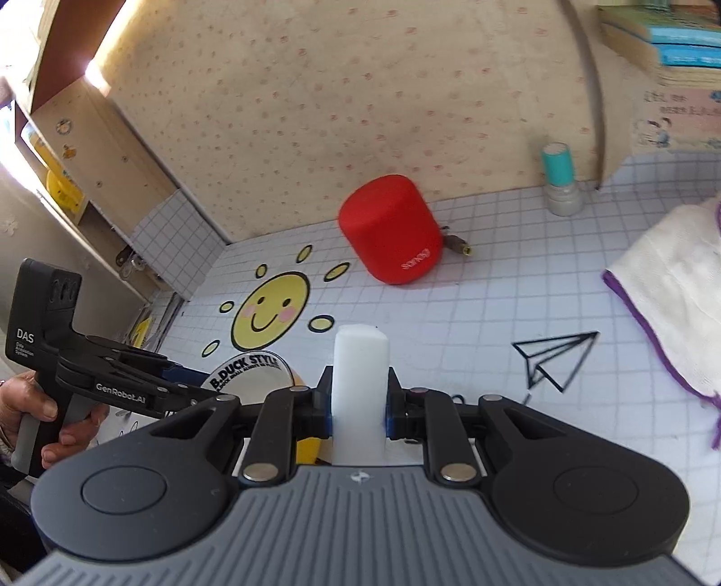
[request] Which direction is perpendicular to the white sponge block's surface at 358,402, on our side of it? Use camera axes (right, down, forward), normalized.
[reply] x=0.00, y=-0.15, z=-0.99
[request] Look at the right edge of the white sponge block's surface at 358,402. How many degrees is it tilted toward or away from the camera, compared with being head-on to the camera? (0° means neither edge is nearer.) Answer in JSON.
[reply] {"direction": "none", "degrees": 0}
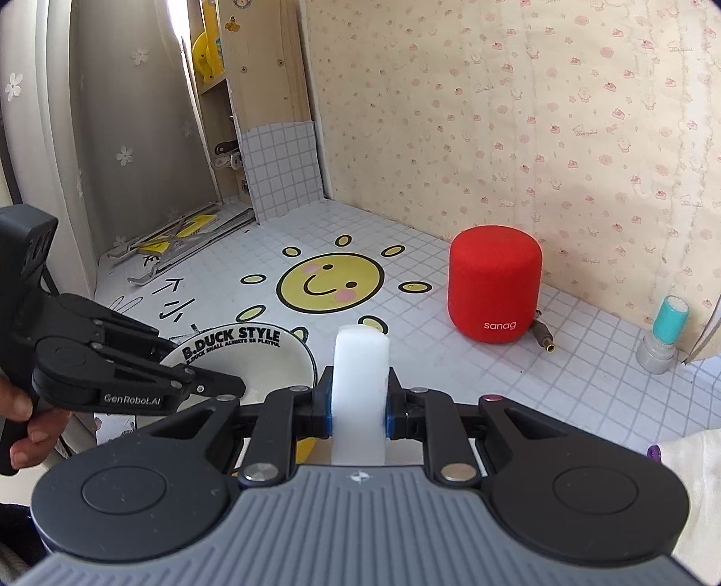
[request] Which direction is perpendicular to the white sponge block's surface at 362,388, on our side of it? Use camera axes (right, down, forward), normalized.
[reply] x=0.05, y=-0.24, z=-0.97
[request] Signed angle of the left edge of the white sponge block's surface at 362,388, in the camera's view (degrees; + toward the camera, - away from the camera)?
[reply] 3
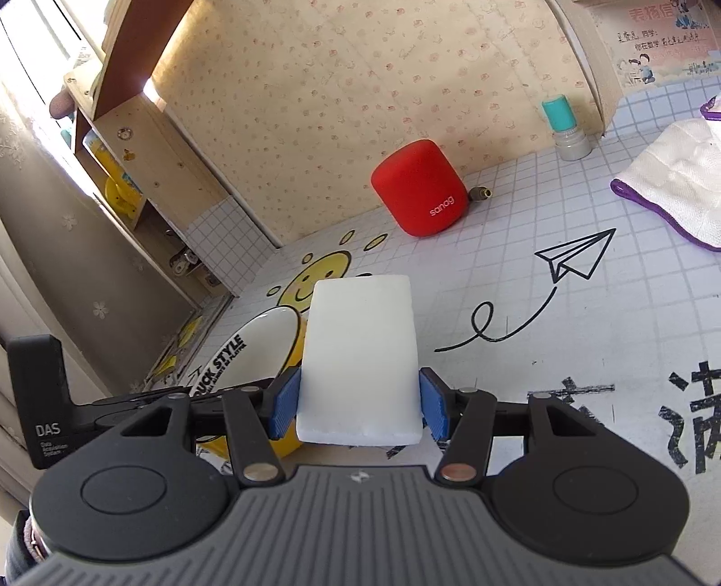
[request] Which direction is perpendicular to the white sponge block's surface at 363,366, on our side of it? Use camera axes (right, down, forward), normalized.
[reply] x=-0.08, y=-0.62, z=-0.78
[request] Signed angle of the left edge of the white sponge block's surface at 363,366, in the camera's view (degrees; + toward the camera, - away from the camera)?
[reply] -5
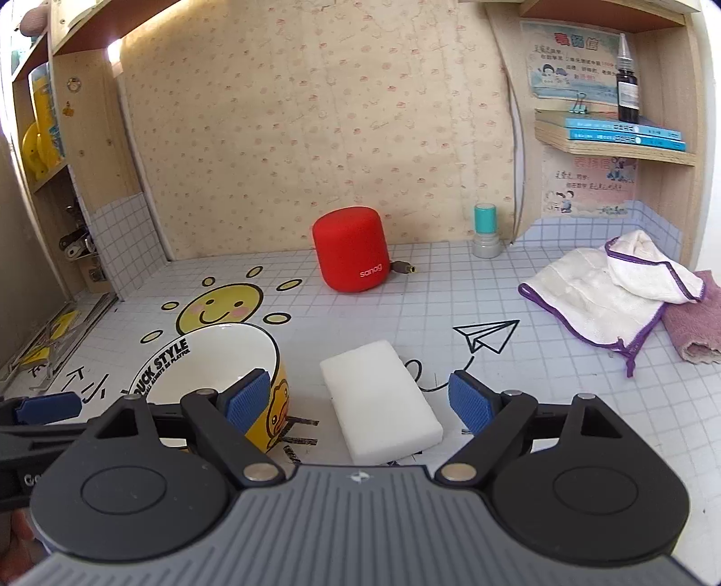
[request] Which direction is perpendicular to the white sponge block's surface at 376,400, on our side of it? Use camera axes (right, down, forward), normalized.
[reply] x=-0.18, y=-0.82, z=-0.54
